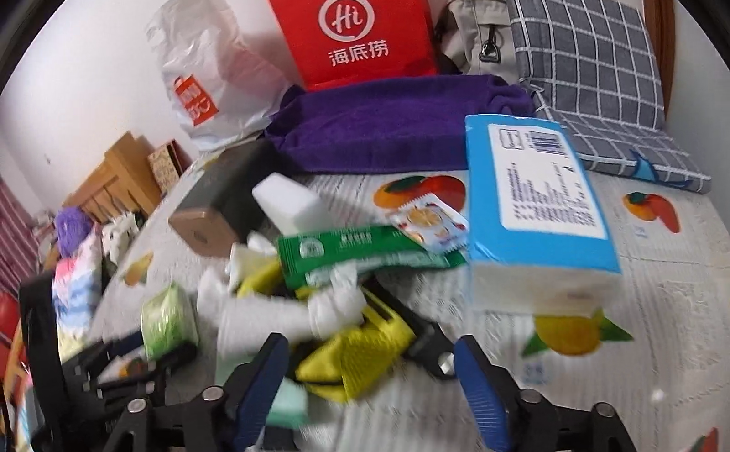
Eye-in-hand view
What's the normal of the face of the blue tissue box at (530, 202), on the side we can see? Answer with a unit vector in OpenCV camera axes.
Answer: [-0.26, -0.66, -0.70]
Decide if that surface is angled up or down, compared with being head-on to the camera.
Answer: up
